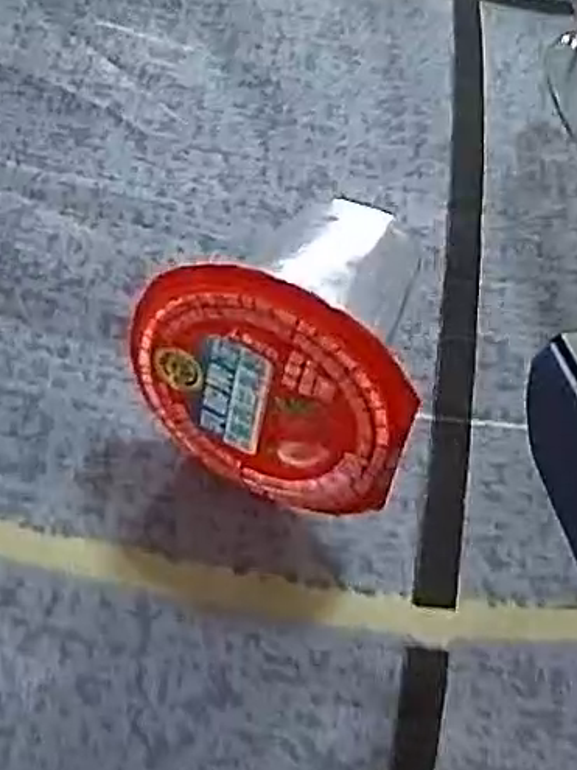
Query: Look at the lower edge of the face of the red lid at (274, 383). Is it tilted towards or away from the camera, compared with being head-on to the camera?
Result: Away from the camera.
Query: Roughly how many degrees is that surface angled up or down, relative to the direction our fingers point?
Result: Down by 8 degrees.
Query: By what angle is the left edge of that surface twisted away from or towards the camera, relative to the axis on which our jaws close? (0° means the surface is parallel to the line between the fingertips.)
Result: Away from the camera by 26 degrees.
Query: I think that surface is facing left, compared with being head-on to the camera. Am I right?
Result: Yes.
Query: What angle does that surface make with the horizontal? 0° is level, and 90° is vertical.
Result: 73 degrees.
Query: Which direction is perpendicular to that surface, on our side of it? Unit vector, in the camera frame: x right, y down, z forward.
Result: (-0.40, 0.58, -0.71)
